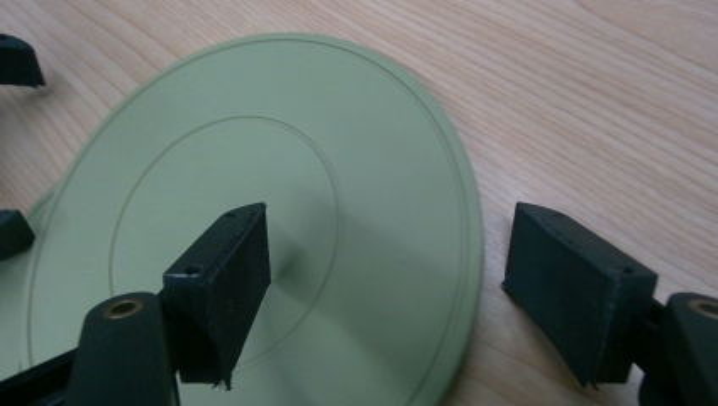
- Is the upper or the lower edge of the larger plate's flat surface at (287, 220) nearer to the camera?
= the lower edge
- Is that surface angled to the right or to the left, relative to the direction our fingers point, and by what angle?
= to the left by 16 deg
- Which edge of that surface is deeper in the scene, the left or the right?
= the left edge
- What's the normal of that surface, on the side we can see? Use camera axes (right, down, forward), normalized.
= x=-0.22, y=-0.32, z=-0.92
